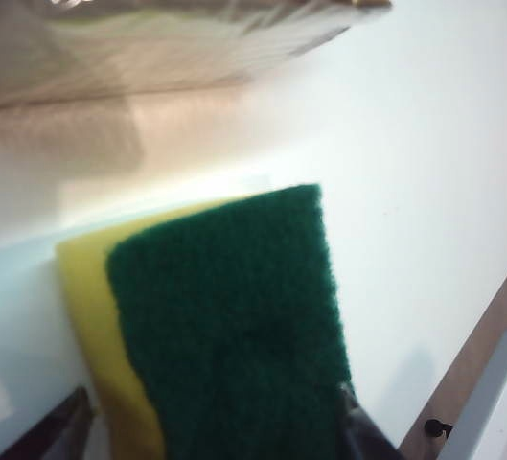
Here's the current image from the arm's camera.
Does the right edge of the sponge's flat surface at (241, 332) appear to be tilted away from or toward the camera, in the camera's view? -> Away
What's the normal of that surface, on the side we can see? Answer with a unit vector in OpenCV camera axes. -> (0.55, -0.01, -0.84)
